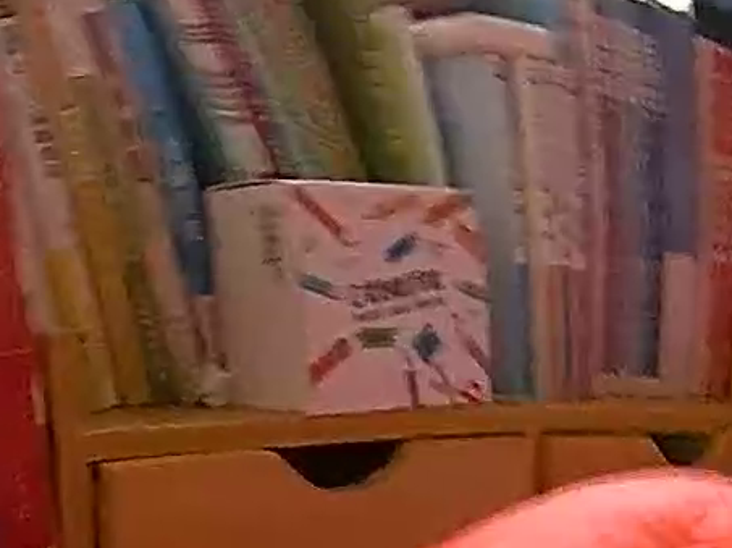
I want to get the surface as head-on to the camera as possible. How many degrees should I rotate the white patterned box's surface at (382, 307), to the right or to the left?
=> turn it left by 42°
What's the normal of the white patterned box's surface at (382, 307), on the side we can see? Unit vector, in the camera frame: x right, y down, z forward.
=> [0.66, -0.04, -0.75]
